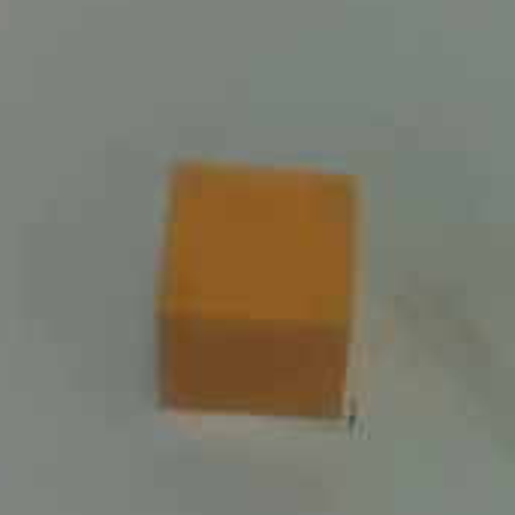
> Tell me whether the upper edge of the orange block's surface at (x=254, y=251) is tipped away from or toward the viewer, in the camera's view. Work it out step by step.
Normal (right, down, forward): [0.01, -0.58, -0.82]
Result: Away
